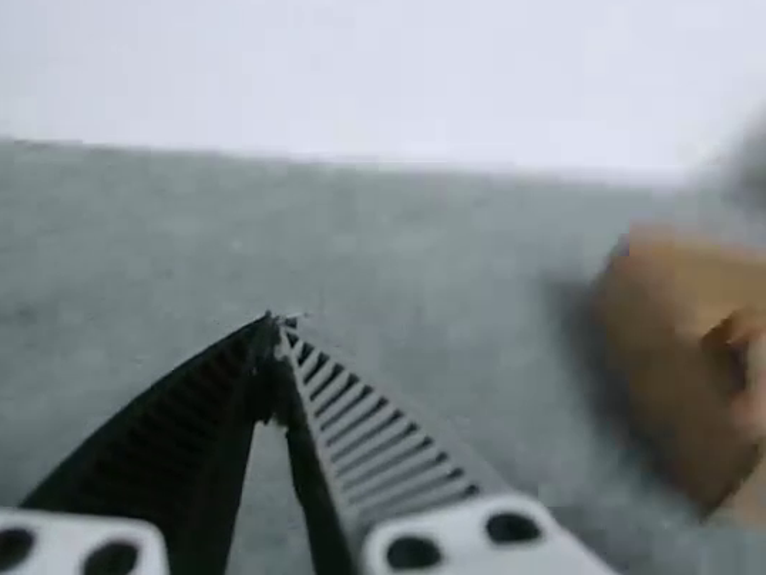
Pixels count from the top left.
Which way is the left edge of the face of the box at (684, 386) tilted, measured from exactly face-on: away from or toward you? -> Away
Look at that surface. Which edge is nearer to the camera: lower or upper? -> Lower
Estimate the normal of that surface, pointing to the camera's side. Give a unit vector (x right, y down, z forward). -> [-0.98, -0.15, -0.15]
